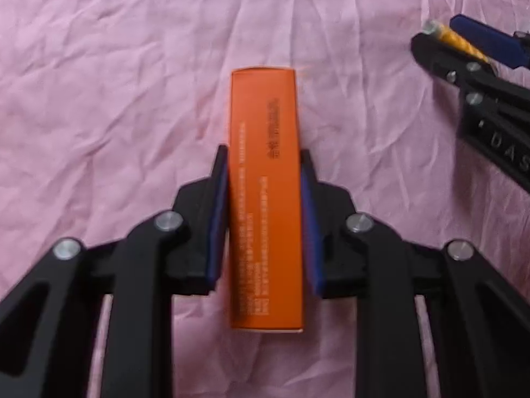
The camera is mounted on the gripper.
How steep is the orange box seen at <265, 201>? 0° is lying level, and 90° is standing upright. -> 1°
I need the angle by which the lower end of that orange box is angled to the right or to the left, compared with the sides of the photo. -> 0°
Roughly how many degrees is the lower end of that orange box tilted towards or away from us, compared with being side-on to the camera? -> 6° towards
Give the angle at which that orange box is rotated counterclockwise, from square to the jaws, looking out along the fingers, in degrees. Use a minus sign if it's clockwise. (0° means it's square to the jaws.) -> 0
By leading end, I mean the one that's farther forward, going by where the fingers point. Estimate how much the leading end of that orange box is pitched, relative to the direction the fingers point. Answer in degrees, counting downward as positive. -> -49
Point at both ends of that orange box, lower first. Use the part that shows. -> <265, 332> and <264, 67>
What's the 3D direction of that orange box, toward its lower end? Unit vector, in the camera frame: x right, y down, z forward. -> (0.00, 1.00, -0.09)
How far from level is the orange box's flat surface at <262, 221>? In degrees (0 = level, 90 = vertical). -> 13°
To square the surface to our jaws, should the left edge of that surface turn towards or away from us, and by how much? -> turn it 4° towards us
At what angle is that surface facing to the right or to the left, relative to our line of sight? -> 4° left
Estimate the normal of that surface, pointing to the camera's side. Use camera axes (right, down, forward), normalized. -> (-0.06, -0.09, -0.99)
